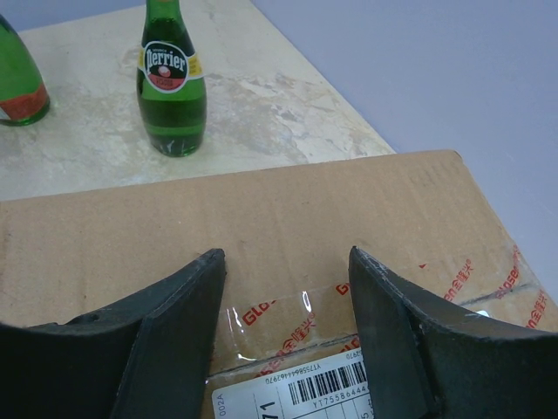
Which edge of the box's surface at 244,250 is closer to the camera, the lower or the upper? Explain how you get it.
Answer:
Normal (right, down, forward): (0.15, -0.50, -0.85)
Result: Lower.
